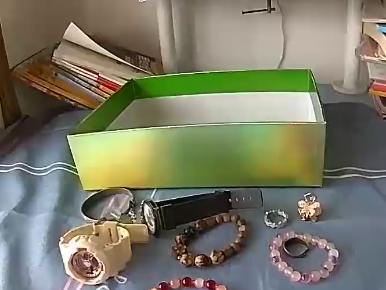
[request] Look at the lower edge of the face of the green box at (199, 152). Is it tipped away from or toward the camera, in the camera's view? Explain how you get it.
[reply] Normal (right, down, forward): x=-0.21, y=0.45, z=-0.87
Result: away from the camera
